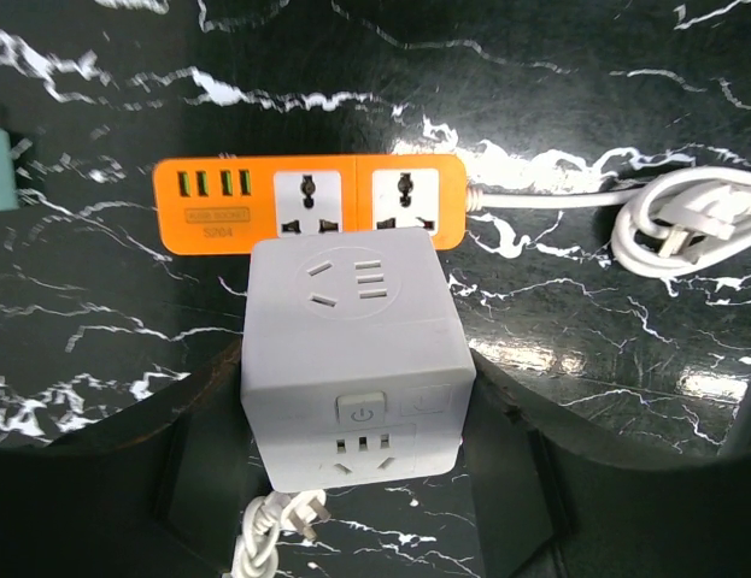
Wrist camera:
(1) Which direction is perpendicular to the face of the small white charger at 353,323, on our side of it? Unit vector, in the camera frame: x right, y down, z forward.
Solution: x=0.00, y=-0.71, z=-0.70
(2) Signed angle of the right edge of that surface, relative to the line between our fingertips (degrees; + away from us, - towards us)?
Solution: -1
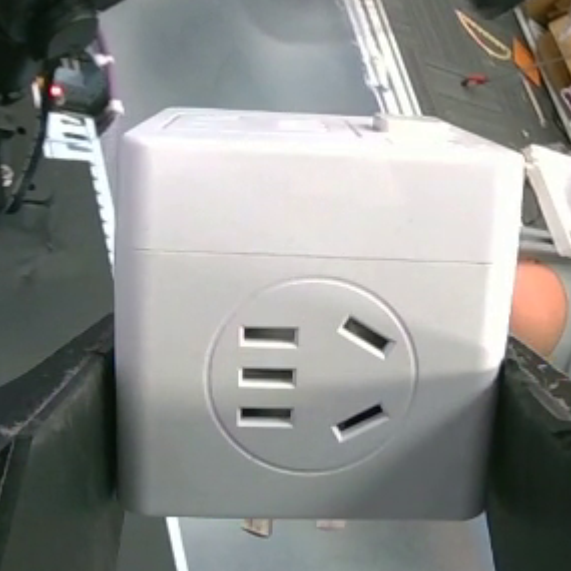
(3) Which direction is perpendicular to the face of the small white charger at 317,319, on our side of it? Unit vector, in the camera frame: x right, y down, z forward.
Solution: x=0.00, y=0.28, z=-0.96
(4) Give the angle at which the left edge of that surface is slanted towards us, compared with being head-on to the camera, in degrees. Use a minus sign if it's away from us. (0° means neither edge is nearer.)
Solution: 3
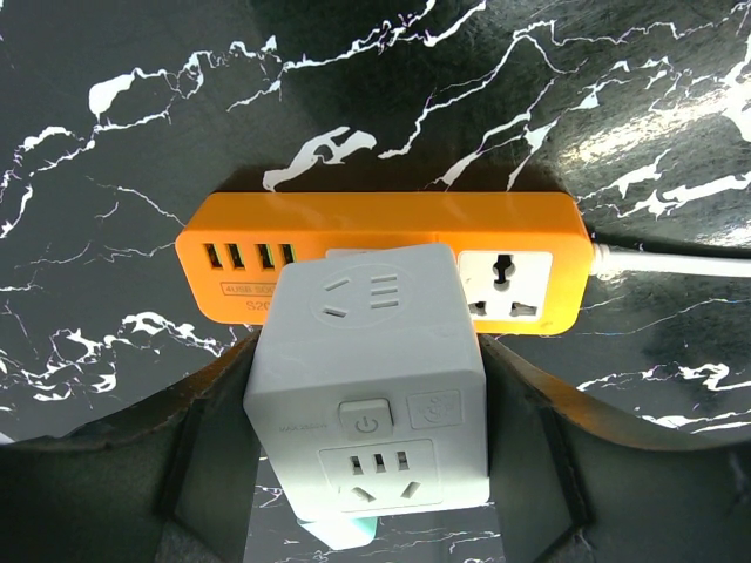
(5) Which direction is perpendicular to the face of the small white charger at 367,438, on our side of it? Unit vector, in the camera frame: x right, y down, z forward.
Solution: x=-0.02, y=0.50, z=-0.87
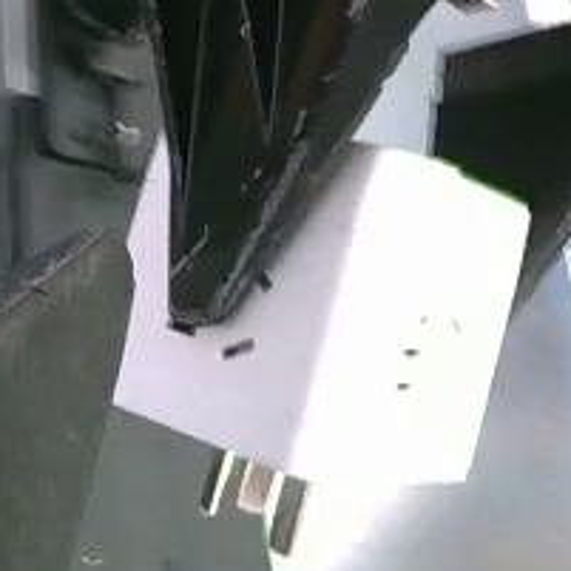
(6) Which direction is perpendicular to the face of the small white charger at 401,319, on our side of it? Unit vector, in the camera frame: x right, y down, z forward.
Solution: x=0.69, y=0.21, z=-0.69
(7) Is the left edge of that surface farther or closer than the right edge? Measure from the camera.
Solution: Closer
